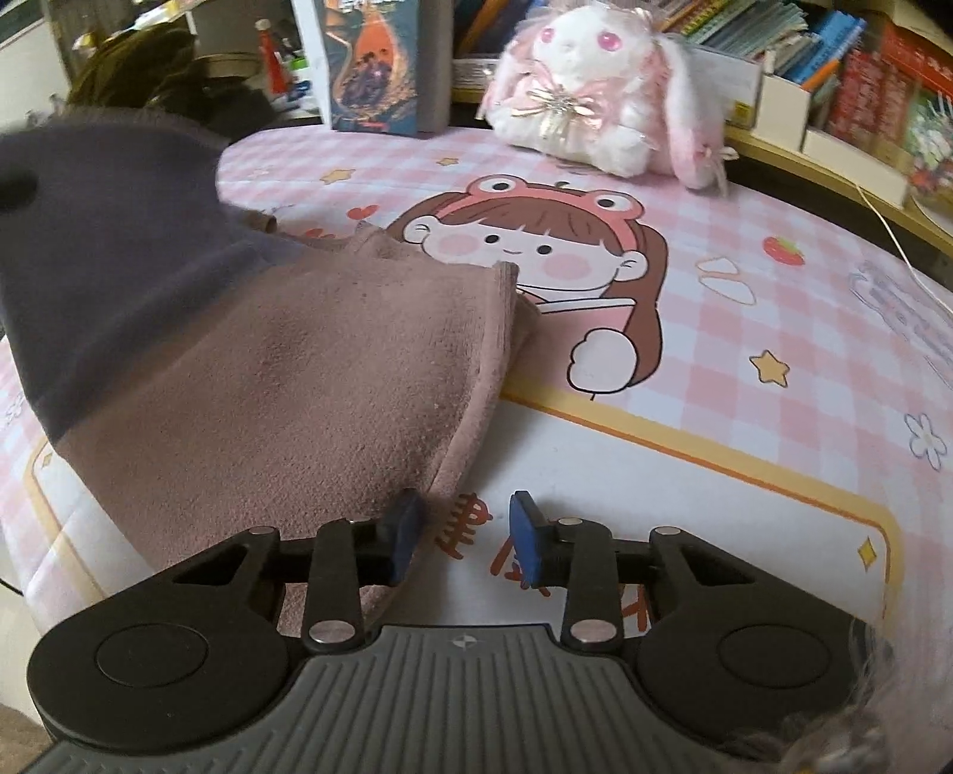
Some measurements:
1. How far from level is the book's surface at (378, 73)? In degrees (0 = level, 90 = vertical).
78°
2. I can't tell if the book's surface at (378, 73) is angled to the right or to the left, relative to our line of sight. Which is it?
left
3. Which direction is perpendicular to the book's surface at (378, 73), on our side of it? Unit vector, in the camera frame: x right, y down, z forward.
x=-0.63, y=0.49, z=-0.60
